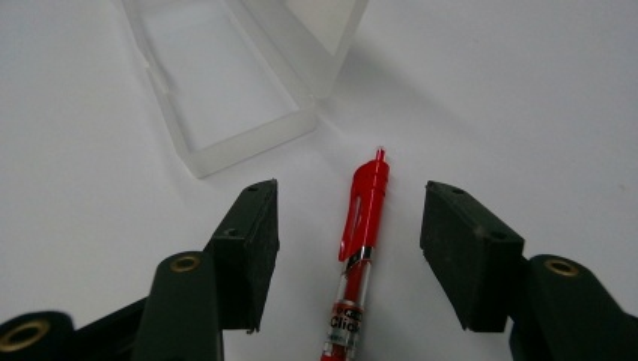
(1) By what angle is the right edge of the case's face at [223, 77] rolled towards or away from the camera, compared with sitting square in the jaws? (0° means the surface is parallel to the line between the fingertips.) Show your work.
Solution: Normal (right, down, forward): [-0.04, -0.53, -0.85]
Line between the fingertips: [1.00, 0.01, 0.01]
Result: 3 degrees towards
